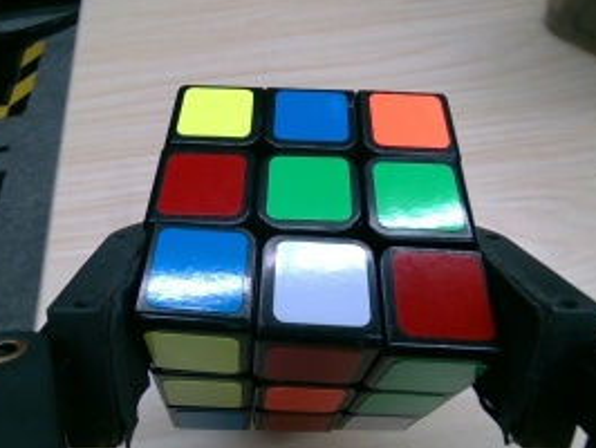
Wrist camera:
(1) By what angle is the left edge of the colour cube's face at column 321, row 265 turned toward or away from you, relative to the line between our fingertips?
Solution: 1° toward me
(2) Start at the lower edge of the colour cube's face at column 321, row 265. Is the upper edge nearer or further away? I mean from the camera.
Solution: further away
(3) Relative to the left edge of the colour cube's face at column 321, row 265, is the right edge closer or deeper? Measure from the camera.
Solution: deeper
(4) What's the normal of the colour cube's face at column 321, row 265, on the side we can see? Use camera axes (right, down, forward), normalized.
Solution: x=0.08, y=-0.56, z=-0.83
